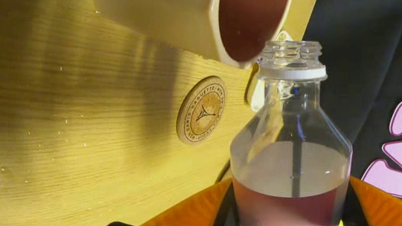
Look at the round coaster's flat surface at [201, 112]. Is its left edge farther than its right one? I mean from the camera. no
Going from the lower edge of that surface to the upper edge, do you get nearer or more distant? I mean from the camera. nearer
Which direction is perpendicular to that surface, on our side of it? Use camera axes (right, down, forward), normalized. x=0.78, y=0.30, z=-0.54
